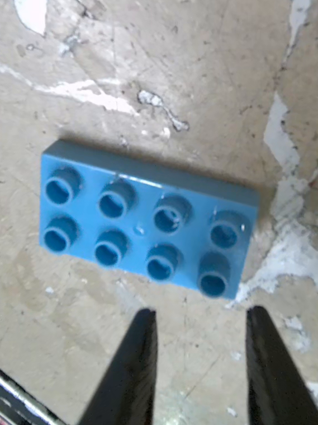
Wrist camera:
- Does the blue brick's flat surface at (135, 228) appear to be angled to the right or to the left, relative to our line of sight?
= Left.
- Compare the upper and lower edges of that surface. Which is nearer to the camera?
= Upper.
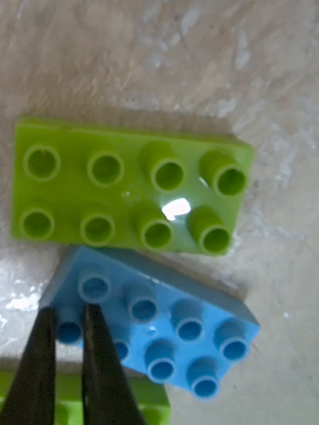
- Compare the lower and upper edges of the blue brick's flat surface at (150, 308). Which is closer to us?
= Upper.
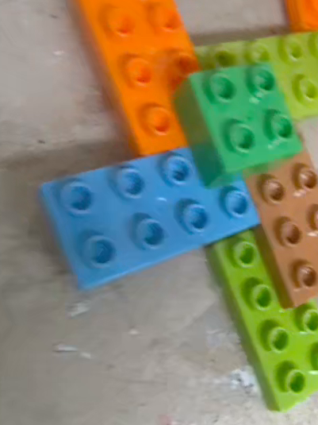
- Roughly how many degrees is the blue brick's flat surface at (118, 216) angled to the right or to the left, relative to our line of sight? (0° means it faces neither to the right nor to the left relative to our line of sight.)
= Right by 13°.
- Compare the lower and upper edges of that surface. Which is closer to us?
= Lower.
